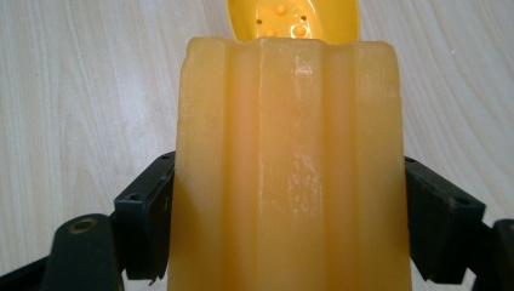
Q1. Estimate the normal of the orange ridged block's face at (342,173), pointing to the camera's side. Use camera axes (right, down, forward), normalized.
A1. [-0.01, -0.12, -0.99]

